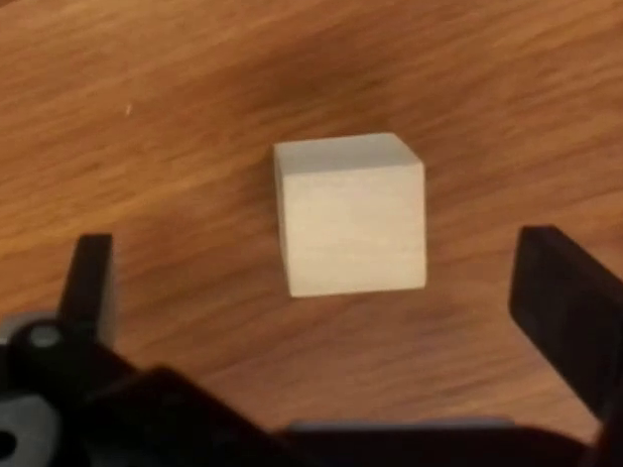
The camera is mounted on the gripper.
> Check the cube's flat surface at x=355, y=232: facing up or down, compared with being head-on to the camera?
down
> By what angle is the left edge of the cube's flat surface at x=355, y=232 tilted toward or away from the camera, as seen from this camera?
toward the camera by 7°
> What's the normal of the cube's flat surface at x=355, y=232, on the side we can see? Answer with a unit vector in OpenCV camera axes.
[0.06, 0.32, -0.94]
